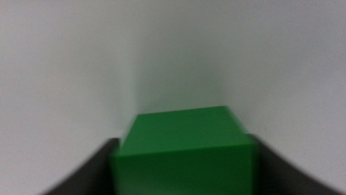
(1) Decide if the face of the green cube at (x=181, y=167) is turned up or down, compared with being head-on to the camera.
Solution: Down.
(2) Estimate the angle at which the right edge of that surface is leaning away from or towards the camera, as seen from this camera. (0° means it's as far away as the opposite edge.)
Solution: Away from the camera by 4°.
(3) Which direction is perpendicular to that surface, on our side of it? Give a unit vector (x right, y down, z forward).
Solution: (0.03, 0.21, -0.98)
